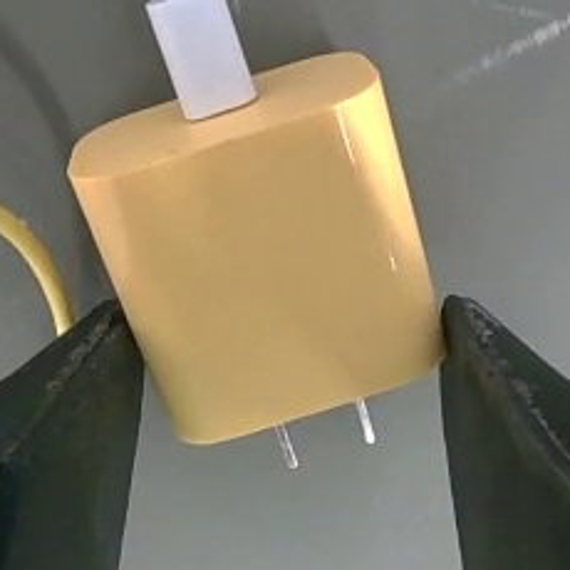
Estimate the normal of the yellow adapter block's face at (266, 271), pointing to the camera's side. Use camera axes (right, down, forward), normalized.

[0.06, 0.40, -0.91]

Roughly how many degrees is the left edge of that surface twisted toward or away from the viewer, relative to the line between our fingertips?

Toward the viewer by 5 degrees.

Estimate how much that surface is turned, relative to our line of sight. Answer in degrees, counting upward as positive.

-23

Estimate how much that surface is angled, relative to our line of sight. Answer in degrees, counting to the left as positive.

-3

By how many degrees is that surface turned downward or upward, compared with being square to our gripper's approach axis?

Upward by 31 degrees.

